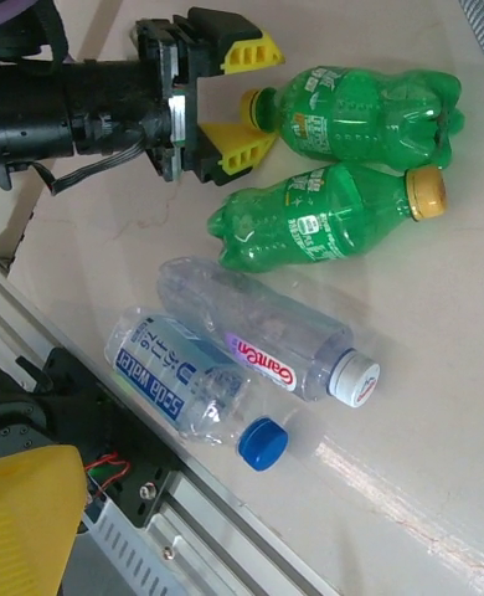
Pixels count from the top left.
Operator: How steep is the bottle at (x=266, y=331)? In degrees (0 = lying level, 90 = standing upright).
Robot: 1 degree
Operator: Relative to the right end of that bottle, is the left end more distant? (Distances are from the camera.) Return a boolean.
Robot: True
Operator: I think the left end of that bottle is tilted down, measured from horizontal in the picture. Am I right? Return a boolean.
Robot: False
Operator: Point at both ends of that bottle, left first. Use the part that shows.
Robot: (x=159, y=269) and (x=372, y=391)
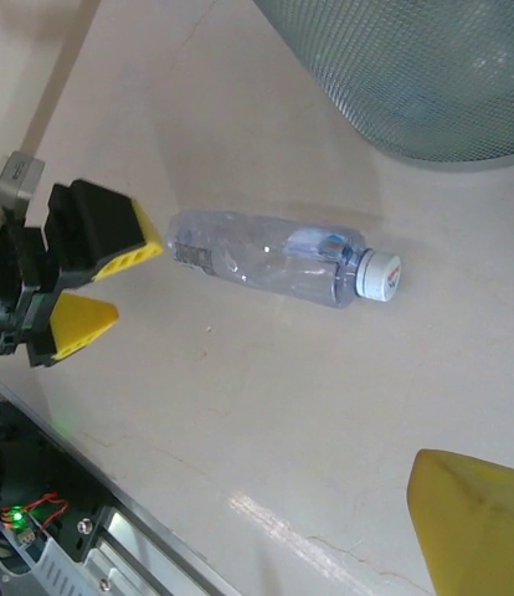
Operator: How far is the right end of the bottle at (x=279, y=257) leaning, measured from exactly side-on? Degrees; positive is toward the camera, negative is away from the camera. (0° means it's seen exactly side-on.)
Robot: 23
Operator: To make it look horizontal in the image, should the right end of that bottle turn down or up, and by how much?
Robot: Turn it 13 degrees up
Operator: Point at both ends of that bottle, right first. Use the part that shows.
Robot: (x=398, y=284) and (x=167, y=232)
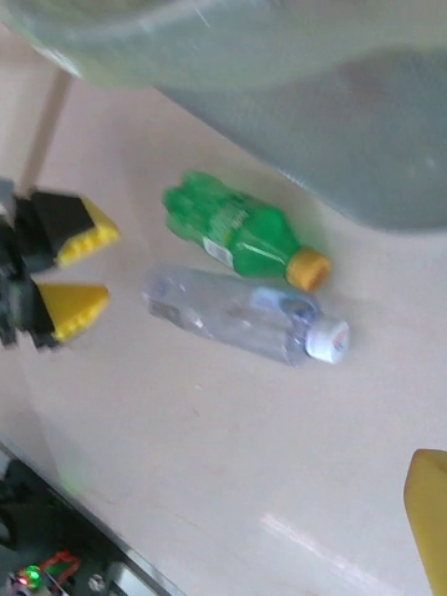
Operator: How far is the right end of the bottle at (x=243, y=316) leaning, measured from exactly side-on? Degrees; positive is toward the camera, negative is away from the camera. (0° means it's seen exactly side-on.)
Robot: 44
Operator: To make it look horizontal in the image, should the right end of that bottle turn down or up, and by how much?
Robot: Turn it 18 degrees up
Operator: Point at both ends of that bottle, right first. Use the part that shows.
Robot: (x=347, y=349) and (x=145, y=284)
